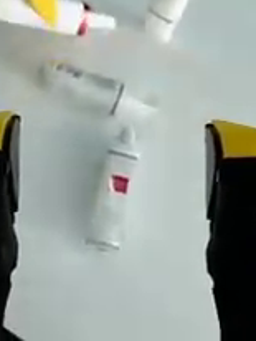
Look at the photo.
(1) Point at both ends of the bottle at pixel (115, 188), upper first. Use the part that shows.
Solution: (128, 126) and (101, 248)
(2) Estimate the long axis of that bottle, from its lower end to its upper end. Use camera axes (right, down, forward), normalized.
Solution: (0.15, -0.86, 0.49)
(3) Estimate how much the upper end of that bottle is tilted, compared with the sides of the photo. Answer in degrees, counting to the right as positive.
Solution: 12
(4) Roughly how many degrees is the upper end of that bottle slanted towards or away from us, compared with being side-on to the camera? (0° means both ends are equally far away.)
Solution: 27° away from us
